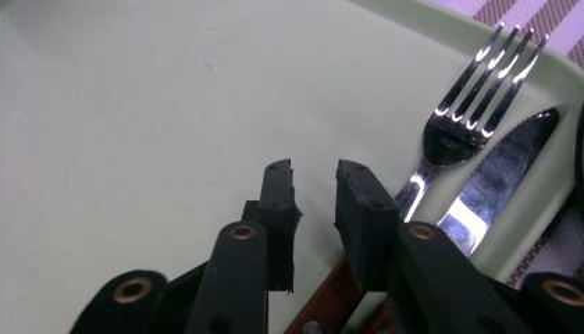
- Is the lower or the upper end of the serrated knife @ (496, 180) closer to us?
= lower
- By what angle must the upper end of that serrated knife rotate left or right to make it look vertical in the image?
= turn it left by 35 degrees
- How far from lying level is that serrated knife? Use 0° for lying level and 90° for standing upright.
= 1 degree
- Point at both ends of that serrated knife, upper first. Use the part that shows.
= (549, 105) and (450, 245)
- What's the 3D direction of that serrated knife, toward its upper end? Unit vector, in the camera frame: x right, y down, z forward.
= [0.65, -0.73, 0.19]
